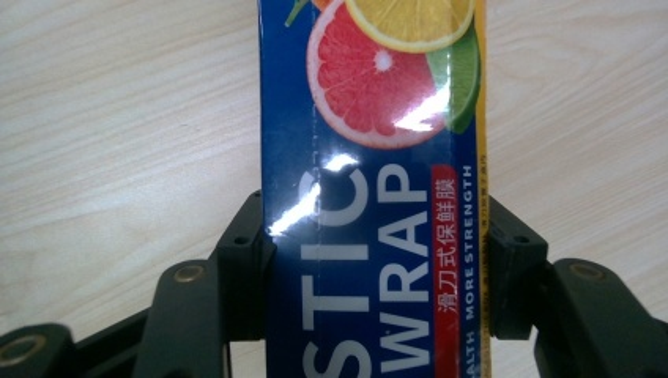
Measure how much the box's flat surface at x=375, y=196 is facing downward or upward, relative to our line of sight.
downward by 2 degrees
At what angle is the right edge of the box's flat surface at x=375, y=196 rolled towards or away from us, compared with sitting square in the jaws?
towards us by 3 degrees
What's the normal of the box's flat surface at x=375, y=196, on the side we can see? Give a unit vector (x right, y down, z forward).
(-0.05, 0.01, -1.00)
